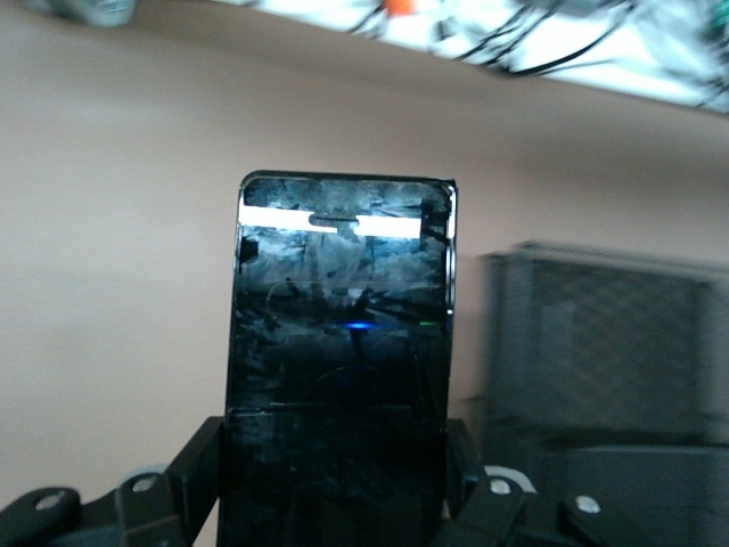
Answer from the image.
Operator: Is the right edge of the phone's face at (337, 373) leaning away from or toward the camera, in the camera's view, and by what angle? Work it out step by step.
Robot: Normal (right, down, forward): x=-0.03, y=-0.06, z=-1.00
Result: Toward by 5°
